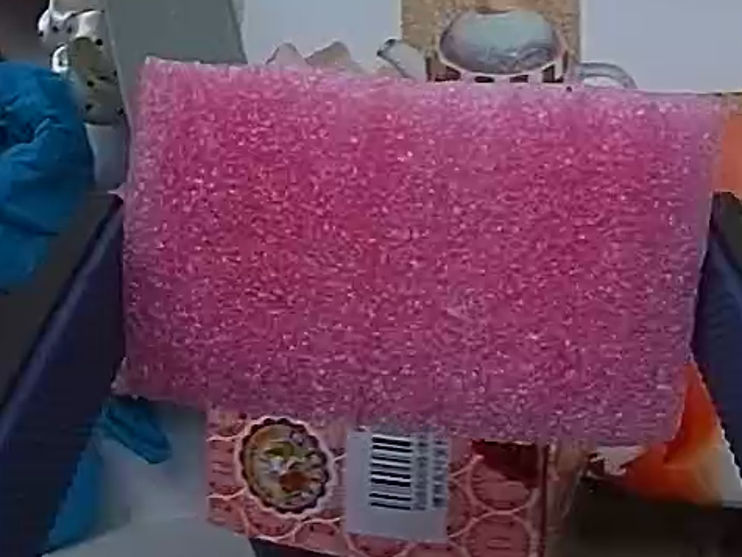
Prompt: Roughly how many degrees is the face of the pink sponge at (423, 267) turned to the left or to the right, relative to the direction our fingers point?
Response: Left by 7°

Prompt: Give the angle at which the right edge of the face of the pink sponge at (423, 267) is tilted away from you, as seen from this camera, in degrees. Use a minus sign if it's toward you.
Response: -5

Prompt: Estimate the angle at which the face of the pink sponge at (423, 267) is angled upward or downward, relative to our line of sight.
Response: Down by 11°

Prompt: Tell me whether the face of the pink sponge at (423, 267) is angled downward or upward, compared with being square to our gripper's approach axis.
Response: Up

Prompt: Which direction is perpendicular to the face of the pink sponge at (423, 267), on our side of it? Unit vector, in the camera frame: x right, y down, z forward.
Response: x=-0.14, y=0.20, z=-0.97

